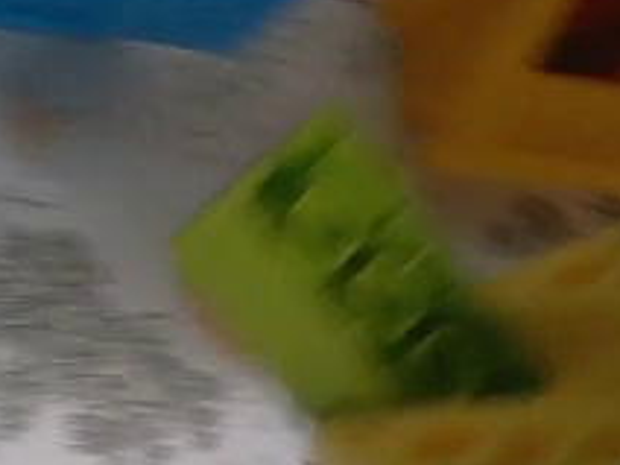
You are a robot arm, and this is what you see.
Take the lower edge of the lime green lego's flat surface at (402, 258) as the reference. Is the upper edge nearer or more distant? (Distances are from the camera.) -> more distant
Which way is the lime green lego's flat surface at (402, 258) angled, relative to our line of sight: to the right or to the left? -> right
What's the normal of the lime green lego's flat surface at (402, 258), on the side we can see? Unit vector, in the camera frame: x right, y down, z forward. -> [0.55, -0.22, -0.81]
